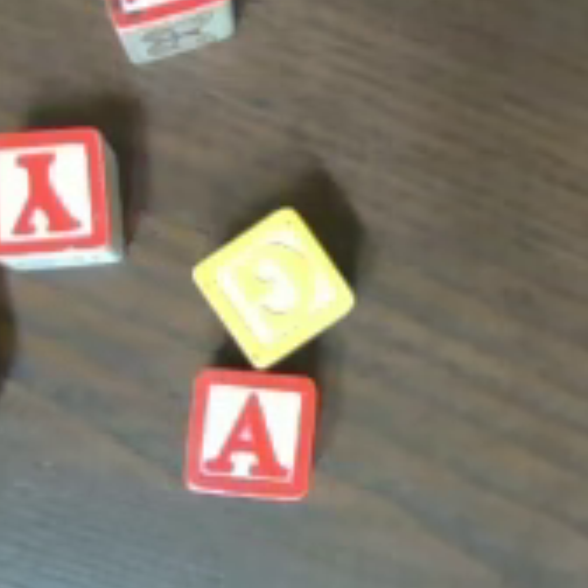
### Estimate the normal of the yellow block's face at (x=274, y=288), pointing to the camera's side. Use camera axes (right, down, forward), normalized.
x=-0.01, y=-0.07, z=-1.00

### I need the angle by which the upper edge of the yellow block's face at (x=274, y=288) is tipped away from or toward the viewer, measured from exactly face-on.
Away by 4°.

